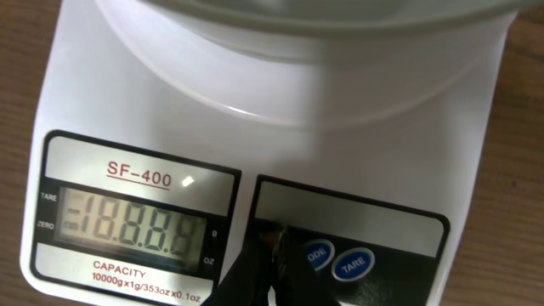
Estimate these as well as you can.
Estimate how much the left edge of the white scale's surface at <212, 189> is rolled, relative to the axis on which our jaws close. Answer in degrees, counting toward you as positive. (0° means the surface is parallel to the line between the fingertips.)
-1
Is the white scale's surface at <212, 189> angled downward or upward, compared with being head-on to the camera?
downward
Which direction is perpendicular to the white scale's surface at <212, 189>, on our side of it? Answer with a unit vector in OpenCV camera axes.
[-0.03, 0.11, -0.99]
